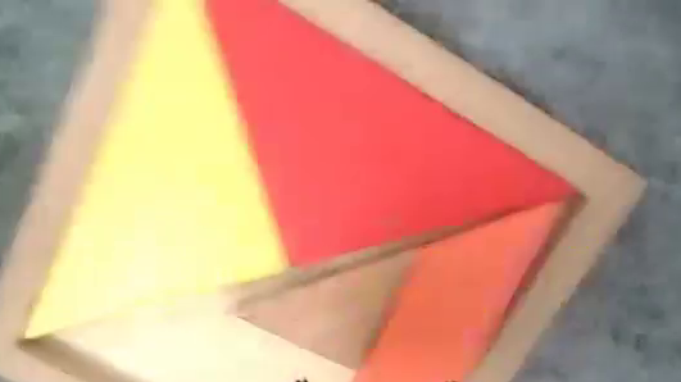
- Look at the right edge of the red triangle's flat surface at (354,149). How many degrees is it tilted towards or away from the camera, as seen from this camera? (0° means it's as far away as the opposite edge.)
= away by 1 deg
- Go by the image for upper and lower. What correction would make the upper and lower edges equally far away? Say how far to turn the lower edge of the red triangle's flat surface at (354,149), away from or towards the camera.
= 0 deg
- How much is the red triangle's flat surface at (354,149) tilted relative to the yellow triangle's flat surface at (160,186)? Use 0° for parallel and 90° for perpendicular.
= 2 deg
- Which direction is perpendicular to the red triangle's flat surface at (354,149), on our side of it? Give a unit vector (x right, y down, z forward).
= x=-0.01, y=0.07, z=-1.00
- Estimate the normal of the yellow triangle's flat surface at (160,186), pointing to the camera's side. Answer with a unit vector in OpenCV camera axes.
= x=-0.04, y=0.08, z=-1.00
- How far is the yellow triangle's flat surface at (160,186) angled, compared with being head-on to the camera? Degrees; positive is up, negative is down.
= -5
